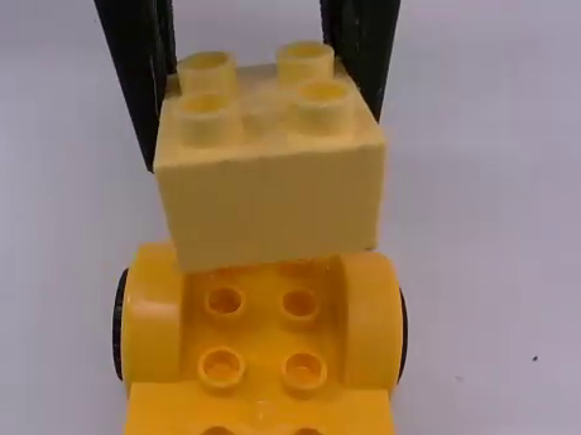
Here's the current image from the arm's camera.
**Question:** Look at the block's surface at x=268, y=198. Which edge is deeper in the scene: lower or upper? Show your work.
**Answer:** Normal (right, down, forward): x=0.12, y=0.54, z=-0.83
Result: the lower edge

